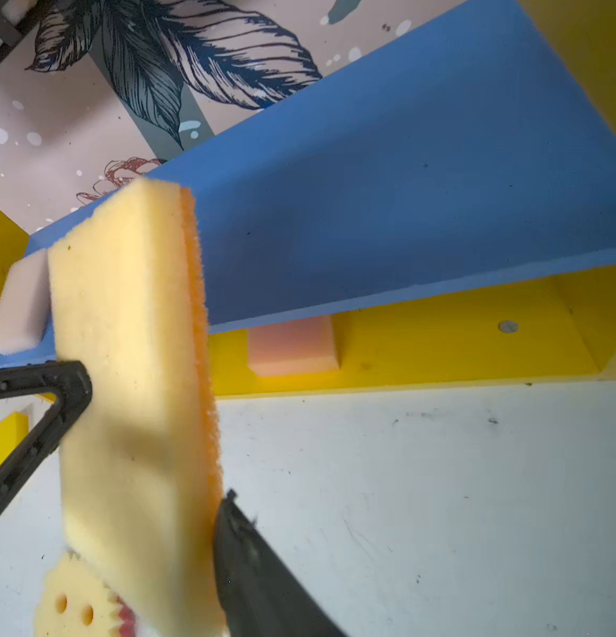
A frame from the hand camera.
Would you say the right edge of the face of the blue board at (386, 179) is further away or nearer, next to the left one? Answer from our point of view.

nearer

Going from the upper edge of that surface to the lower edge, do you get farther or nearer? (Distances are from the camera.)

nearer

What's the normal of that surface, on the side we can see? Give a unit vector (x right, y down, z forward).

[-0.22, -0.45, -0.87]

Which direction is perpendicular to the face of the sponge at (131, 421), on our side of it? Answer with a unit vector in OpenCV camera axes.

[-0.50, 0.06, -0.86]

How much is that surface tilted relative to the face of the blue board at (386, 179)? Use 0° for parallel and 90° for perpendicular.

34 degrees

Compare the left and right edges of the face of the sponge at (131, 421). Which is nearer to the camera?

right

